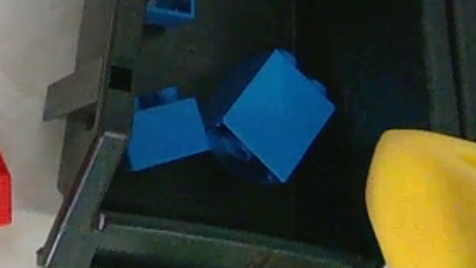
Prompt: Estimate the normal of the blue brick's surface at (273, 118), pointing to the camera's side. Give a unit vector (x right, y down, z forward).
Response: (0.47, -0.09, -0.88)

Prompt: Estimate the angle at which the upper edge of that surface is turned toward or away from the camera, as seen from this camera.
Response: Away by 8 degrees

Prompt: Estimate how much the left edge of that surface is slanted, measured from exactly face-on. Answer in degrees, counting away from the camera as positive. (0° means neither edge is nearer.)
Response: -31

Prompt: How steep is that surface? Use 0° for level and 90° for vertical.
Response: 1 degree

